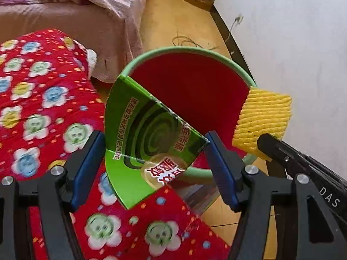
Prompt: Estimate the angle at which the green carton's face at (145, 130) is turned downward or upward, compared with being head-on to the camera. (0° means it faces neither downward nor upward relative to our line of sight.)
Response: Down by 29 degrees

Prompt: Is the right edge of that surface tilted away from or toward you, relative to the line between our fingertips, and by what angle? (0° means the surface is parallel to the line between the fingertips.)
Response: Toward by 5 degrees

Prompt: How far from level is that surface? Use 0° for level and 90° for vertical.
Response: 62 degrees

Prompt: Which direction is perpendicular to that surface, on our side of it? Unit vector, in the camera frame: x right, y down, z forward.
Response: x=0.01, y=0.48, z=-0.88

